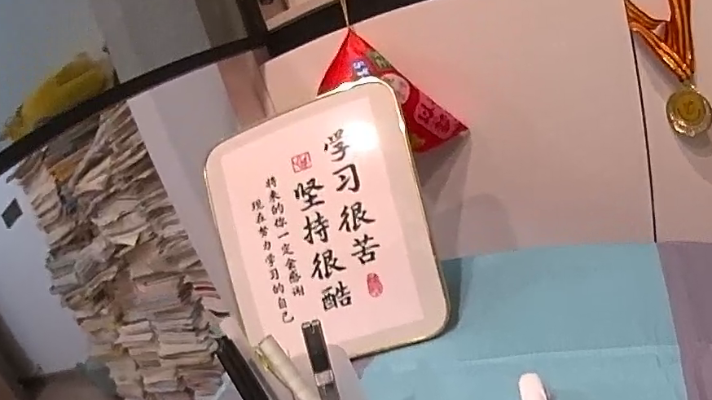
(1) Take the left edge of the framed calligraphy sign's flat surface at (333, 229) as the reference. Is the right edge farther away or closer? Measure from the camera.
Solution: Closer
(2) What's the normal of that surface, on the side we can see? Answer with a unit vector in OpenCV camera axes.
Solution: [-0.29, -0.11, -0.95]
